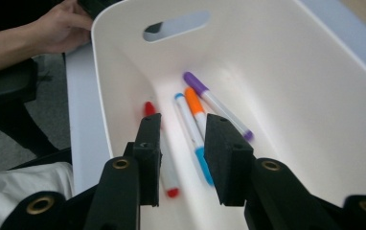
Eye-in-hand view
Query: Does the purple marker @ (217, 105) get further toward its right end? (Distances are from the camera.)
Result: No
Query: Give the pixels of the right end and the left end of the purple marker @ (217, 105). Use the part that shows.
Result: (252, 138) and (184, 74)
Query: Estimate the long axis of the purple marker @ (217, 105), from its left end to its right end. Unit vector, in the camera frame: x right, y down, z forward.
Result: x=0.65, y=0.70, z=-0.30
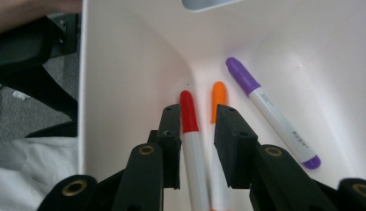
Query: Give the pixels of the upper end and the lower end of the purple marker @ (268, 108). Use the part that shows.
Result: (228, 58) and (315, 169)
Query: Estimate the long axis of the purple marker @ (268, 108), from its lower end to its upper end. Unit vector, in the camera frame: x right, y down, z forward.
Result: x=-0.51, y=-0.81, z=0.30
